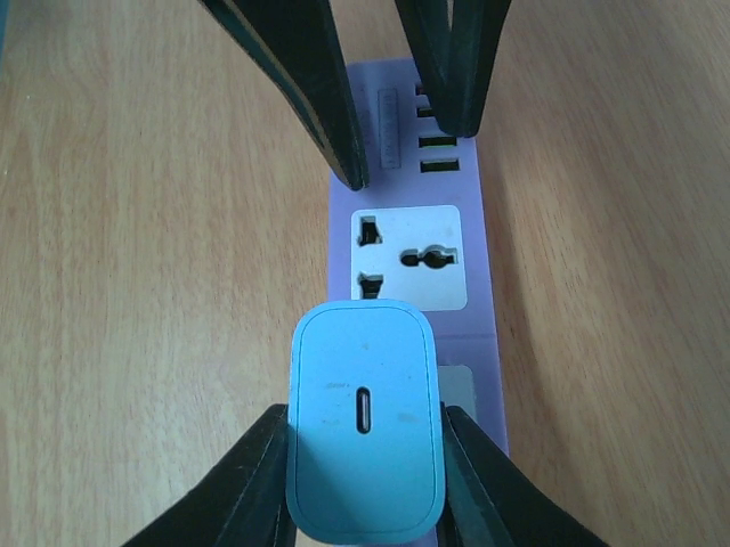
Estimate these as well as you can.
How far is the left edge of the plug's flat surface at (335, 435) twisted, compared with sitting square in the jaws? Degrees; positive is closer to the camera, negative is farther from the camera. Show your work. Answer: Normal (right, down, forward): (-0.05, -0.31, -0.95)
Line between the fingertips: (1.00, 0.00, 0.00)
Result: -3
